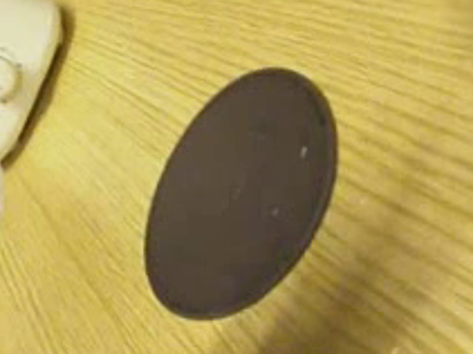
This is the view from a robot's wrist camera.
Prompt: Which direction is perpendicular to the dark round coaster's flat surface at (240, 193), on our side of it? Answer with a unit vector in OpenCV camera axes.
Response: [-0.73, -0.35, -0.59]

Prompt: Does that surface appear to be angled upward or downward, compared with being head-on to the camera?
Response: Up

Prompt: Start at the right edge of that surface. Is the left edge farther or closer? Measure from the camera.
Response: Farther

